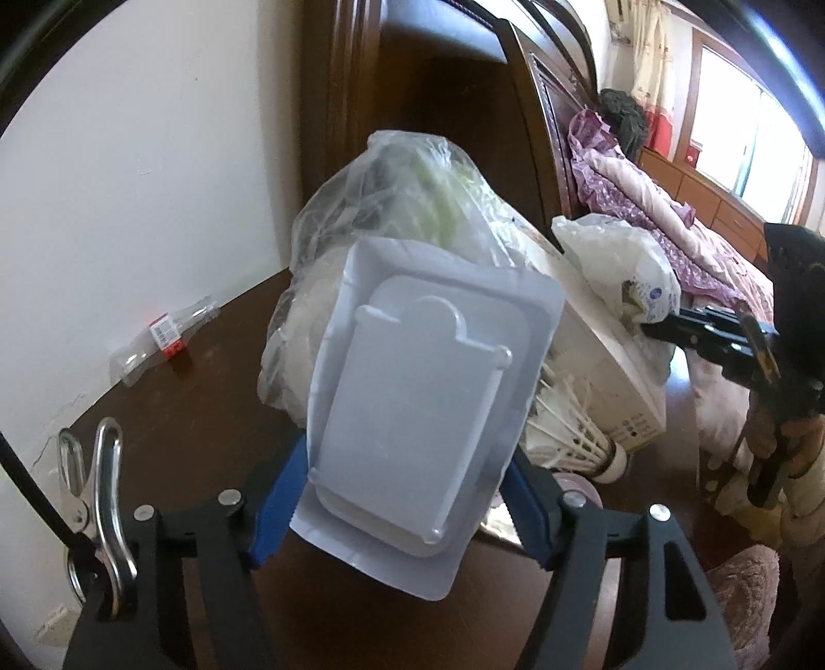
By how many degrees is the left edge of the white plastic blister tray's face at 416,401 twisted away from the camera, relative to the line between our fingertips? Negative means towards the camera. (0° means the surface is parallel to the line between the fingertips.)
20
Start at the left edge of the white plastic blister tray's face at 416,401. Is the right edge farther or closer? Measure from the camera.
closer
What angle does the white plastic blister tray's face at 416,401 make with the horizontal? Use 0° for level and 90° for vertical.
42°
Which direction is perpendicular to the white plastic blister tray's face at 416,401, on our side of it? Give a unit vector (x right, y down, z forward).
(-0.29, -0.18, -0.94)
